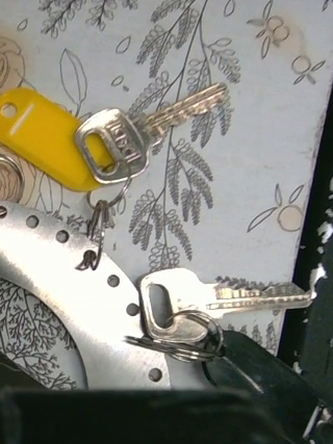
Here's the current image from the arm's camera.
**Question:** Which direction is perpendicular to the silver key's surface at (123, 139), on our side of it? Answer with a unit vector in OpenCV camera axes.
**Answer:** x=0.34, y=-0.15, z=-0.93

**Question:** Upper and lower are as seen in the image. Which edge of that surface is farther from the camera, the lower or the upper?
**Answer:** the upper edge

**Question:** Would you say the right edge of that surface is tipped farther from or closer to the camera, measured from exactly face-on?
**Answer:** farther from the camera

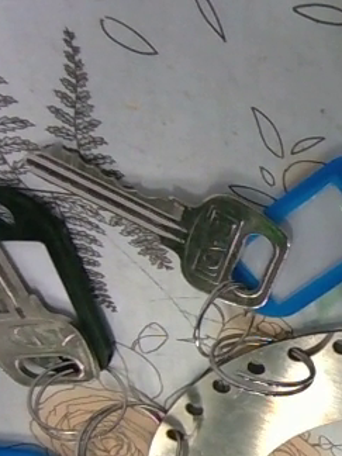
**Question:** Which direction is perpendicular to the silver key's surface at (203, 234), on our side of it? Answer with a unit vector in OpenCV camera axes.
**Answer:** x=-0.48, y=0.35, z=-0.80

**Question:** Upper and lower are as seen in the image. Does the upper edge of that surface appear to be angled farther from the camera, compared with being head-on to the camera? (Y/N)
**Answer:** N

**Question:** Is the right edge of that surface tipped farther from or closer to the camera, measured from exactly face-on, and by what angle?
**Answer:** 29 deg closer to the camera

